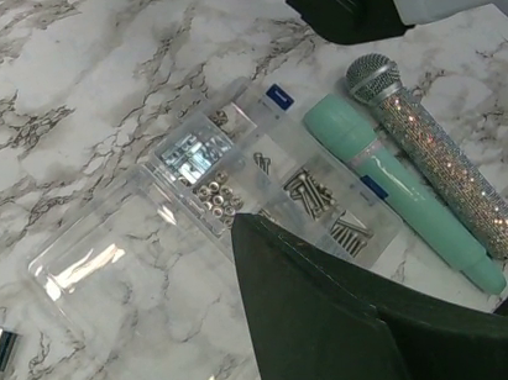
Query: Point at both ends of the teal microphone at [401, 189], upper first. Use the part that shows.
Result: [318, 103] and [500, 291]
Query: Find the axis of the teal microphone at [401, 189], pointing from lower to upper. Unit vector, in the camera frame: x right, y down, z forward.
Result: x=-0.66, y=-0.75, z=-0.07
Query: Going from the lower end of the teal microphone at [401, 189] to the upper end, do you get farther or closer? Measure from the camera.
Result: Closer
